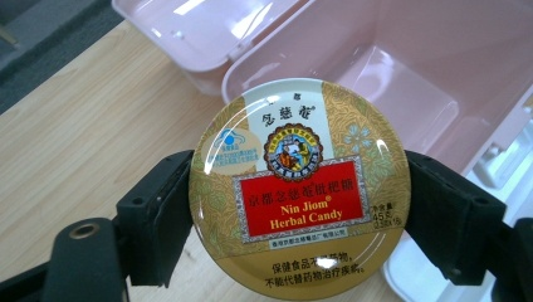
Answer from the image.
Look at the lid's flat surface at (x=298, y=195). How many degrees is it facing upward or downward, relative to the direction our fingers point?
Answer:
20° up
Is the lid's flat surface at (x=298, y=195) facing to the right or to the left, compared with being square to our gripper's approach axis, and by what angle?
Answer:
1° left
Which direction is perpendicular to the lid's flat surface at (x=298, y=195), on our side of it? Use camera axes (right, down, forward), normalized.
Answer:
x=-0.02, y=-0.05, z=-1.00
